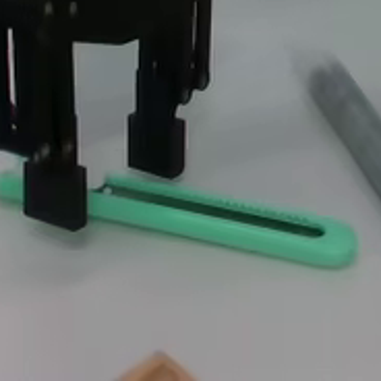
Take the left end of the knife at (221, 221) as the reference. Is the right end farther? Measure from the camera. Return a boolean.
False
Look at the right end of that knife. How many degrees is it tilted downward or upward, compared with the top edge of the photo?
Down by 13°.
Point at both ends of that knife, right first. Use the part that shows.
(357, 252) and (87, 191)
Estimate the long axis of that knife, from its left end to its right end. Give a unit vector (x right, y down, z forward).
x=0.94, y=0.20, z=-0.28
